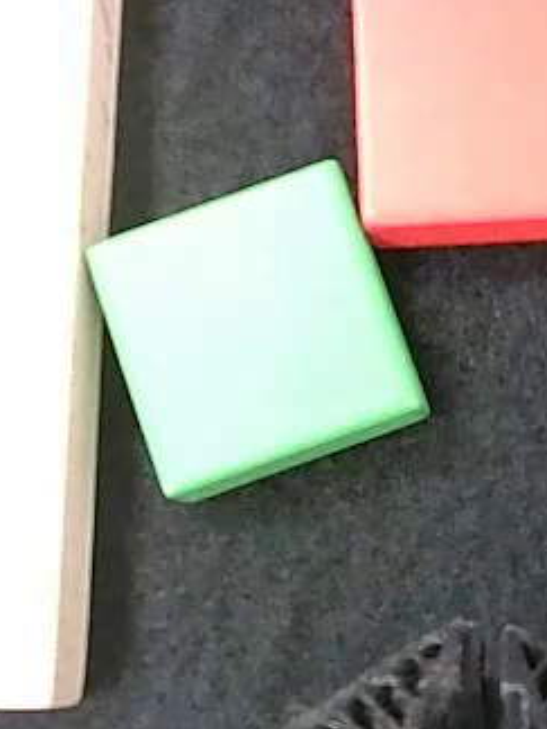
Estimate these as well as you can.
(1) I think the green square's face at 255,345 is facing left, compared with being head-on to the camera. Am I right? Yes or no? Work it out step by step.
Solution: Normal (right, down, forward): (-0.28, -0.26, -0.92)
Result: yes
